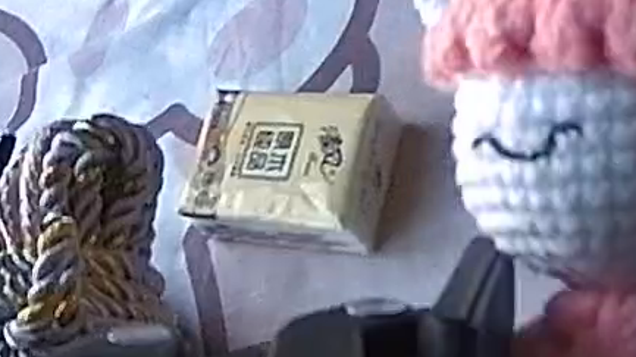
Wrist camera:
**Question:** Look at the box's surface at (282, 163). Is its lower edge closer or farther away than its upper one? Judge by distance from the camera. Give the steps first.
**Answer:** Normal (right, down, forward): (-0.46, -0.41, -0.79)
Result: closer

